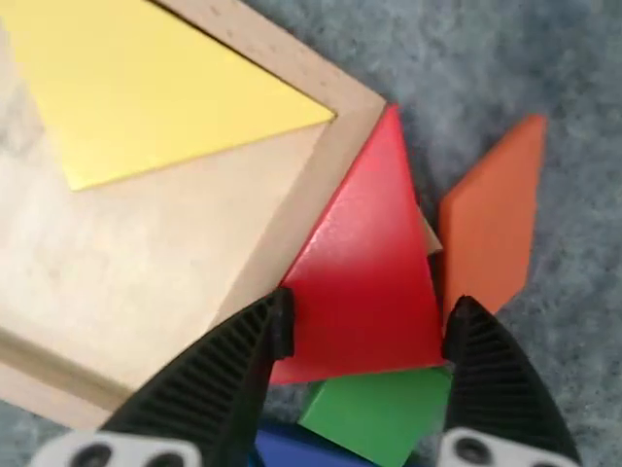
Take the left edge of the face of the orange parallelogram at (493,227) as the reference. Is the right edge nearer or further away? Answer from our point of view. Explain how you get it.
Normal (right, down, forward): (0.11, 0.21, -0.97)
Result: further away
